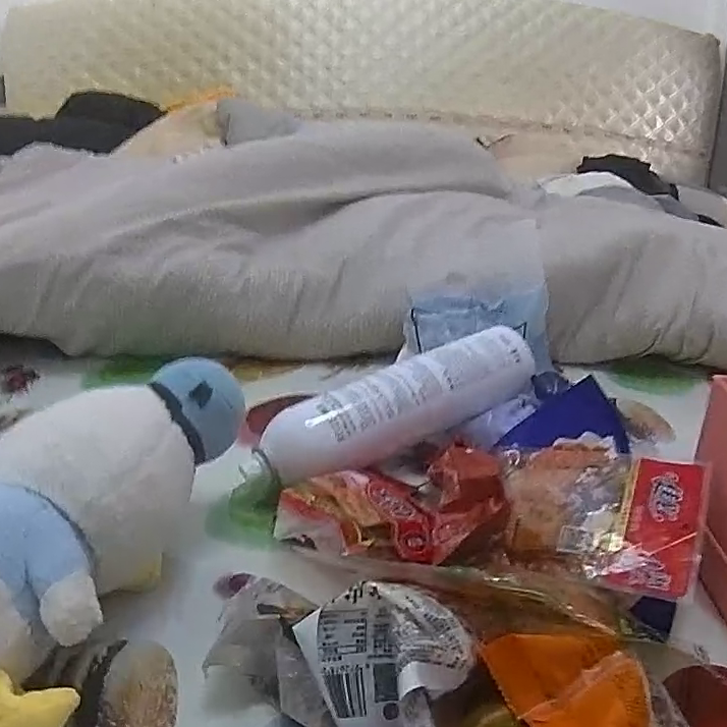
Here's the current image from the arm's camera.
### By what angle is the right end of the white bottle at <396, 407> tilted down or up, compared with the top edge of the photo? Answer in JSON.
{"direction": "up", "degrees": 23}

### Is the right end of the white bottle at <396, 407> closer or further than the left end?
further

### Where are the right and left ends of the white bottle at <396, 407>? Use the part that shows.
<531, 352> and <262, 466>

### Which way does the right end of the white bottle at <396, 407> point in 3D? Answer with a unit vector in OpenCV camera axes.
x=0.83, y=-0.33, z=0.45

